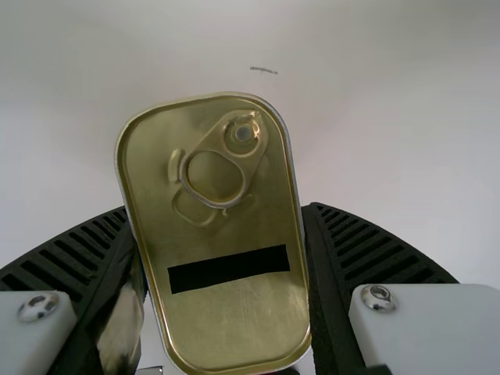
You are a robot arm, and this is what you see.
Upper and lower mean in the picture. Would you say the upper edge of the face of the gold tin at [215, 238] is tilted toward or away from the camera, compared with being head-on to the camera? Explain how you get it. Normal (right, down, forward): x=0.07, y=0.14, z=-0.99
Result: Toward the camera.
